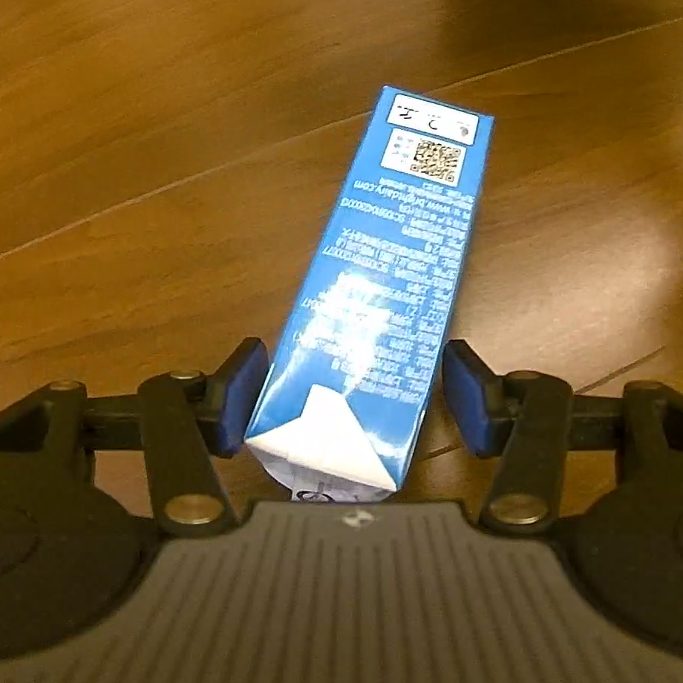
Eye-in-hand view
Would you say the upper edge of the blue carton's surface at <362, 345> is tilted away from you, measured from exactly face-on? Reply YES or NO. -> YES
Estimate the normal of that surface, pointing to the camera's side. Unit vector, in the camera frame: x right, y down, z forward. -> x=-0.02, y=-0.36, z=-0.93
